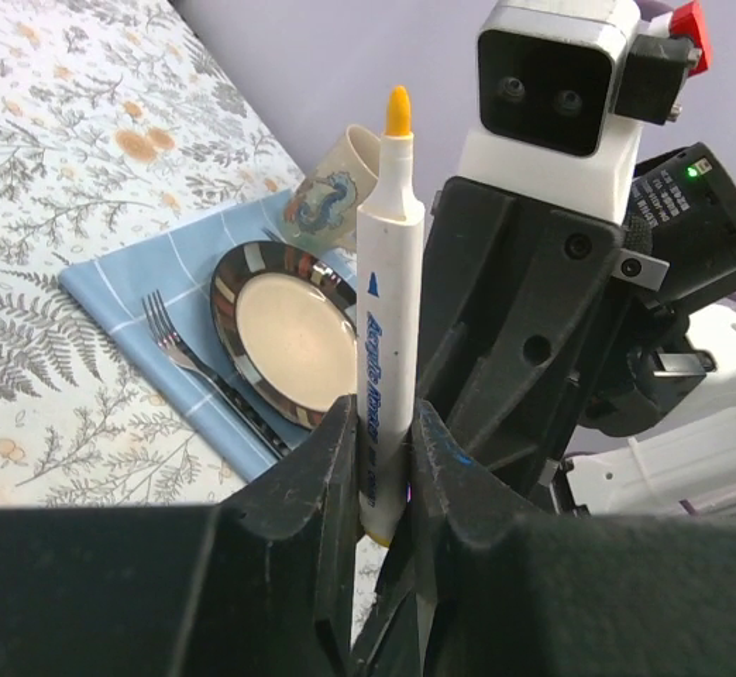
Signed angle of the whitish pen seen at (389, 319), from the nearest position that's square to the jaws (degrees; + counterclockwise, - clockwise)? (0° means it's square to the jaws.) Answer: -1
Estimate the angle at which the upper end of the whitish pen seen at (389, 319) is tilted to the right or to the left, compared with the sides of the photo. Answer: 1° right
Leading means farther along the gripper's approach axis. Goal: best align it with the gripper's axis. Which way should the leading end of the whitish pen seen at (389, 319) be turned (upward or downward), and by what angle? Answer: Turn it 70° down
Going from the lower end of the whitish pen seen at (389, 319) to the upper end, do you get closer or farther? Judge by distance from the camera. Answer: Closer
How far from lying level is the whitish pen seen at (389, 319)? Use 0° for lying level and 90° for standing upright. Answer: 46°
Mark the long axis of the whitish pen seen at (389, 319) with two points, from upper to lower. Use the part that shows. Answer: (395, 86) and (384, 545)
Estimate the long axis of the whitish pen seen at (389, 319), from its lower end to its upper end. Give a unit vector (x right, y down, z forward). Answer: x=0.00, y=-0.87, z=-0.49
